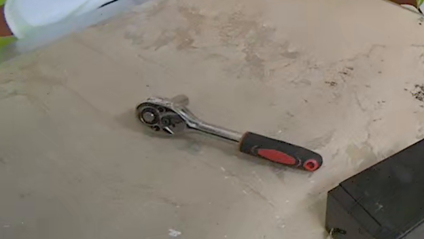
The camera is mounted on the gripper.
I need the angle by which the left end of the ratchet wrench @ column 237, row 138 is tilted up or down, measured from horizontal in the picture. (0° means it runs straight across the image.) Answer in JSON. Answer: {"direction": "up", "degrees": 18}
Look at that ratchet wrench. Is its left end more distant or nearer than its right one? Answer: More distant
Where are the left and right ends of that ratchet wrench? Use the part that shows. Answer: column 137, row 105 and column 321, row 165
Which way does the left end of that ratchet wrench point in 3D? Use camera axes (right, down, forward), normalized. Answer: [-0.82, -0.33, 0.47]
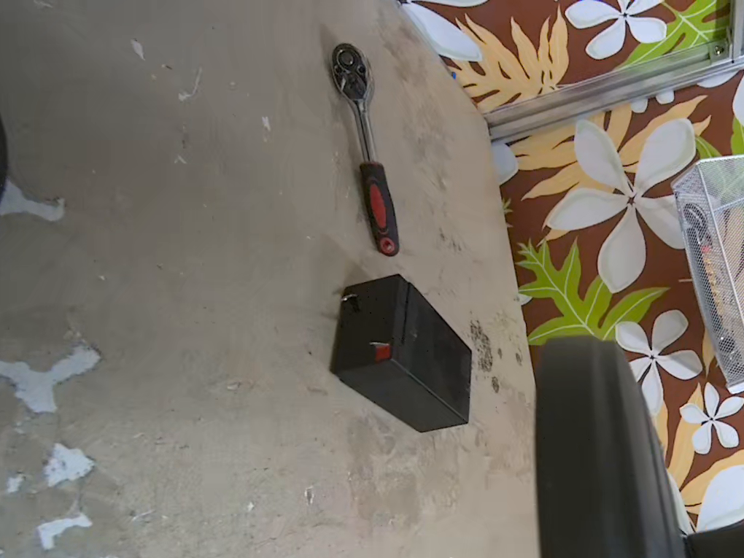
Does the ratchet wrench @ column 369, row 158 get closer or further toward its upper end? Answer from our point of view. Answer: Further
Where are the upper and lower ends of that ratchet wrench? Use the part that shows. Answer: column 346, row 43 and column 389, row 255
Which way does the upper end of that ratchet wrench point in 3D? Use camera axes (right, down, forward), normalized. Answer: [-0.14, -0.95, 0.27]
